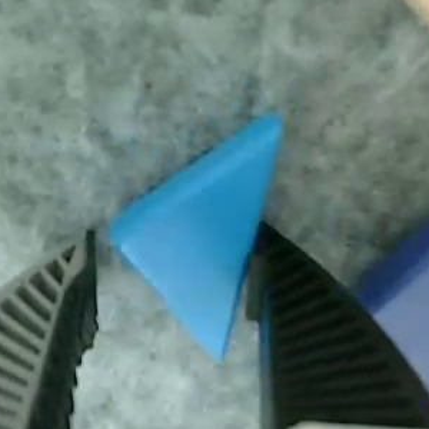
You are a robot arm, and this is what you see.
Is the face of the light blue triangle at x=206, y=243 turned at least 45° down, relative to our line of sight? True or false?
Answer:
false
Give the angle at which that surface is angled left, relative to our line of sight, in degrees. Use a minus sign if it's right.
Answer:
-8
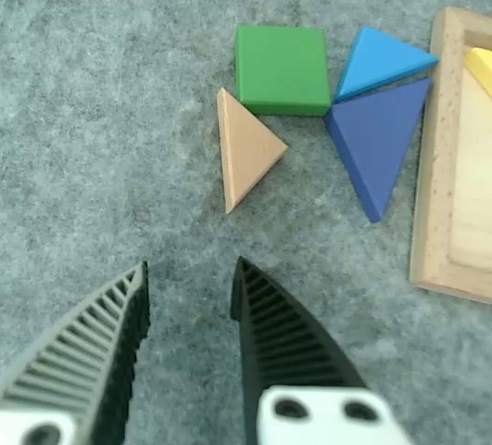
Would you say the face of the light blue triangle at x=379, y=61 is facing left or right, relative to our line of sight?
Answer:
right
